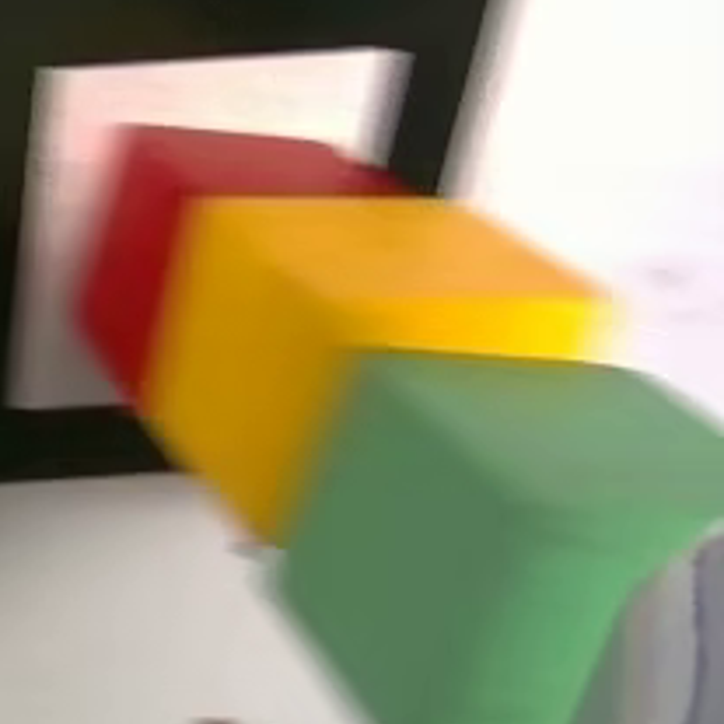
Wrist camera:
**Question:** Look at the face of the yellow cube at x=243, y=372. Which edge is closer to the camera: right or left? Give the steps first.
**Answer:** Normal (right, down, forward): [-0.83, 0.01, -0.56]
Result: Right.

